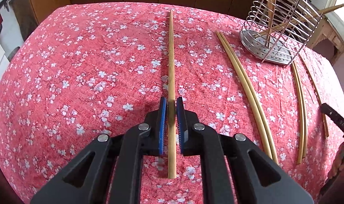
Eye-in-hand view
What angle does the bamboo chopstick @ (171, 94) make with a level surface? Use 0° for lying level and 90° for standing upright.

0°.

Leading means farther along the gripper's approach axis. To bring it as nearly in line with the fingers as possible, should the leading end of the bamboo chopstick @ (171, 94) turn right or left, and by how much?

0°.

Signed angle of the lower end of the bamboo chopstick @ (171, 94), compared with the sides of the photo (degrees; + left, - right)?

0

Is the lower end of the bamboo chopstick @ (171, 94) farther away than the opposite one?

No.

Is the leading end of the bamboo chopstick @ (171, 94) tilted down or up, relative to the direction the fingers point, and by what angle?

Up by 36°.

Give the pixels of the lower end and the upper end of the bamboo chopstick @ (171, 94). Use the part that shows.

(172, 178) and (171, 9)

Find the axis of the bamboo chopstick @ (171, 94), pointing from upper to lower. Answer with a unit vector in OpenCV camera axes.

x=0.01, y=0.91, z=-0.41

